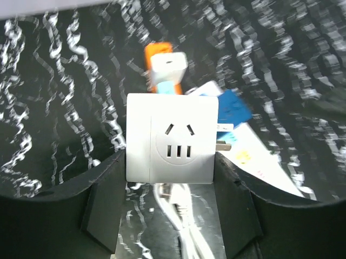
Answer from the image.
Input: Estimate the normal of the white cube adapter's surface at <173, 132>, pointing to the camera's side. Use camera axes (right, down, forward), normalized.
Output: x=0.00, y=0.07, z=-1.00
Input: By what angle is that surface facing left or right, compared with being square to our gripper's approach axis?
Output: 0°
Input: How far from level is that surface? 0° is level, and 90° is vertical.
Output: 22°
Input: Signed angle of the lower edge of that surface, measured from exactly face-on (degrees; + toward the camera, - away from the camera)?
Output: -5
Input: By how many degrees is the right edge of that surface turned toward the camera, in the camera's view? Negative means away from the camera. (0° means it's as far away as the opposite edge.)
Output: 0
